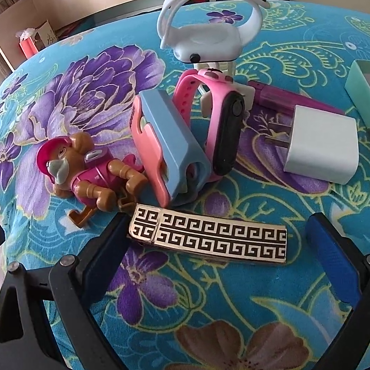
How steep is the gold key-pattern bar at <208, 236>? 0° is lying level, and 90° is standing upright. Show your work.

Ends: left <129, 220>; right <288, 245>
Axis, right to left (right, down, forward): [-0.97, -0.15, 0.20]
Up: [-0.20, -0.40, -0.90]
Result: 4 deg

